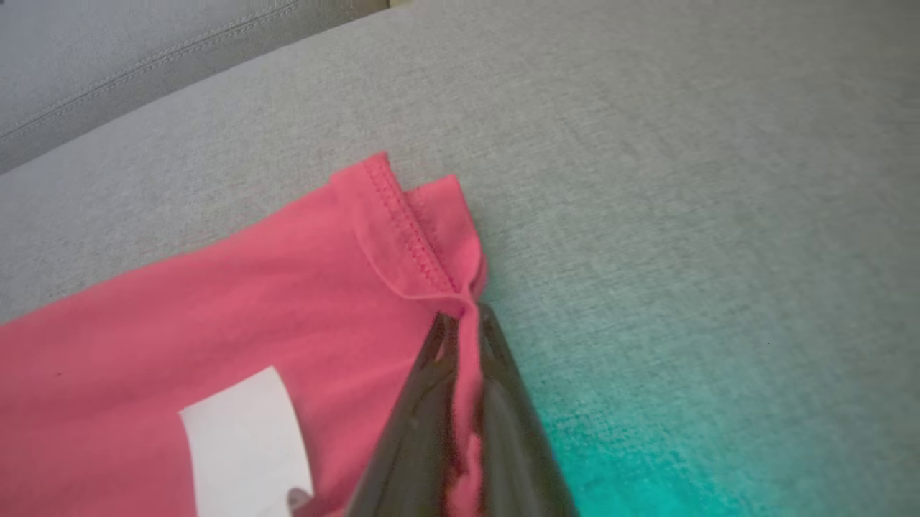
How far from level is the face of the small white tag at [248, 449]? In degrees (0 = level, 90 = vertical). 3 deg
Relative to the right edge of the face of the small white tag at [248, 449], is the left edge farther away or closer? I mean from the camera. farther away
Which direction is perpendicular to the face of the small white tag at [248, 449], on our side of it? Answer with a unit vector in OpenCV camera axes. (-0.19, -0.48, -0.86)
